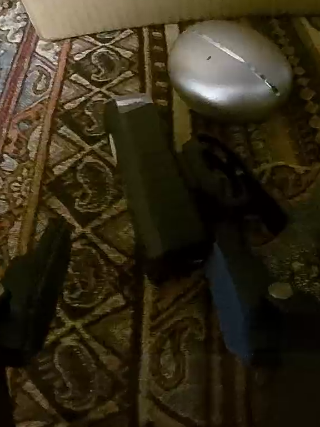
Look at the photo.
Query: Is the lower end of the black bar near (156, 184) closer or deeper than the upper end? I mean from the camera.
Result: Closer
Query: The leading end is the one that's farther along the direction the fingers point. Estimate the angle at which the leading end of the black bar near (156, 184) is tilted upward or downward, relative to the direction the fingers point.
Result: Up by 36 degrees
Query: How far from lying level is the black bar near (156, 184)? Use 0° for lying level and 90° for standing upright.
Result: 2 degrees
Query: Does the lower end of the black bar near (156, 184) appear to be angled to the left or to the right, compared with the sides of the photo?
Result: Right
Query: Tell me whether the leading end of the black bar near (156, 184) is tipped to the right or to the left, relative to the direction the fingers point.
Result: Left
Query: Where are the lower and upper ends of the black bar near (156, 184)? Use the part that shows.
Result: (186, 274) and (126, 94)
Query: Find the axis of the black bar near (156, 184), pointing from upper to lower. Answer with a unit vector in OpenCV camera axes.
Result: [0.28, 0.87, -0.40]
